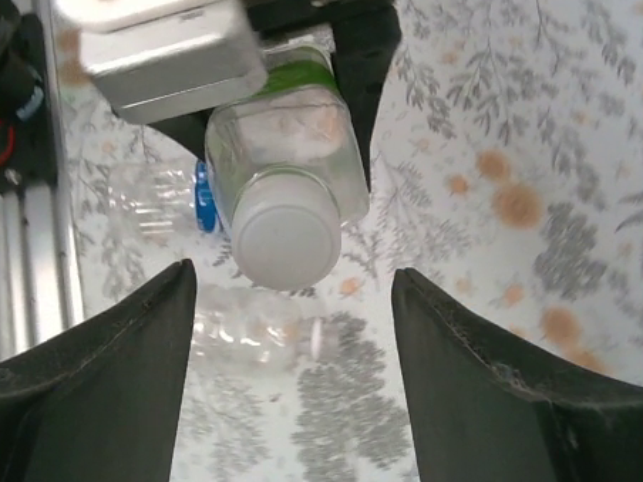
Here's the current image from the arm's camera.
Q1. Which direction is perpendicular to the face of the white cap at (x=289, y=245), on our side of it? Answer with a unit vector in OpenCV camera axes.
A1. x=0.06, y=0.47, z=-0.88

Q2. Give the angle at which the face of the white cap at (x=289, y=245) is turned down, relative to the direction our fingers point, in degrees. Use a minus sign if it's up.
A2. -25

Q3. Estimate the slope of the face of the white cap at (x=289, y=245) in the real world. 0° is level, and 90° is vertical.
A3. 47°

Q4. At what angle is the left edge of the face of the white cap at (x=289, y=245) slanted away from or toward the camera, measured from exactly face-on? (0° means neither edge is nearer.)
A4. 0°

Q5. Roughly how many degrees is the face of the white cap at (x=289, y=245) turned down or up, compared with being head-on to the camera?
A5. 28° down

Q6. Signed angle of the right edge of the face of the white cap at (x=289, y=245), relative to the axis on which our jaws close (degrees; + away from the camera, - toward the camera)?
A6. 2

